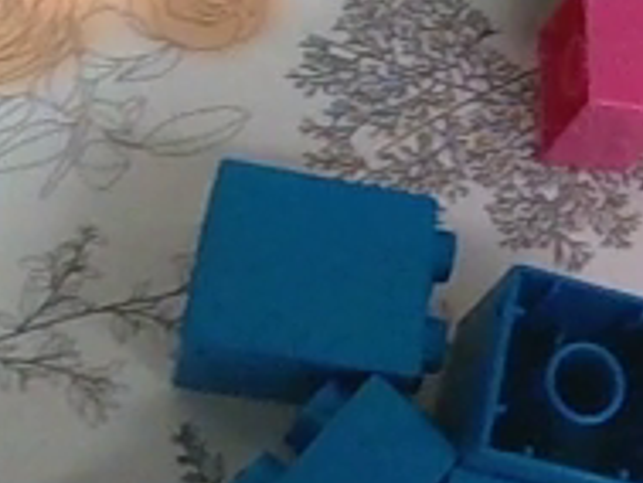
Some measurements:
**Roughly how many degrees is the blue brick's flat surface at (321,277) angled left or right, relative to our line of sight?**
right by 9°

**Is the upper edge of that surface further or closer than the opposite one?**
further

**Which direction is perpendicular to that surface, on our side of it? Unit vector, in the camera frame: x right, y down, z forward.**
[0.14, -0.32, -0.94]

